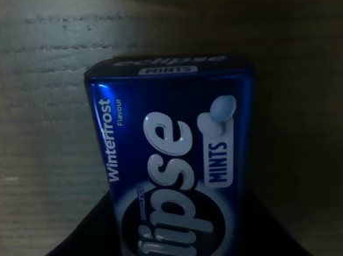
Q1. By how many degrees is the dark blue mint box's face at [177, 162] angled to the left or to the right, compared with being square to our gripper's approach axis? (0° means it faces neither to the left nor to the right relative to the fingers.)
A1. Right by 3 degrees.

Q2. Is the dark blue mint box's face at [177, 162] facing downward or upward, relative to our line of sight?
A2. Down.

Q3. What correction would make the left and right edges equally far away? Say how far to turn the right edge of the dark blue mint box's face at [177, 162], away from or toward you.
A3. Turn it away from me by 4 degrees.

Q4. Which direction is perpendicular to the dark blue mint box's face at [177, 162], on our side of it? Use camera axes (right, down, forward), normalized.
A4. [-0.09, 0.33, -0.94]

